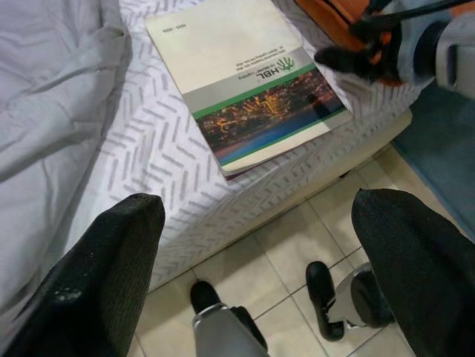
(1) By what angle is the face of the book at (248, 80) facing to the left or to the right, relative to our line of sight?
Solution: to the right by 6°
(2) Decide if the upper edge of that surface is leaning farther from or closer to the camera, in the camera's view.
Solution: farther from the camera
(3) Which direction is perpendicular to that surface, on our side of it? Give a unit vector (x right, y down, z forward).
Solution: x=0.05, y=-0.30, z=-0.95
